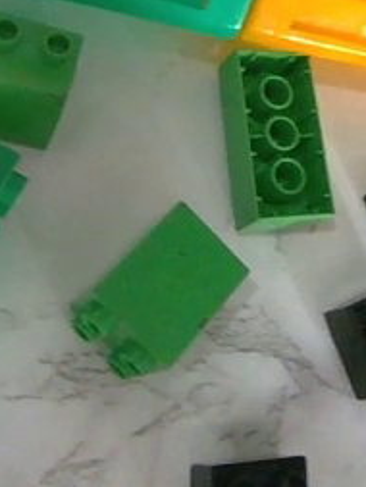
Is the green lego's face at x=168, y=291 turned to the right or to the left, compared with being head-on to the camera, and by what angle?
right by 18°
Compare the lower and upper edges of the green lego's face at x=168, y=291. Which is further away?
upper
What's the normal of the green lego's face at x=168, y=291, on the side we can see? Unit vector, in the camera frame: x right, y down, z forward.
x=0.31, y=-0.19, z=-0.93
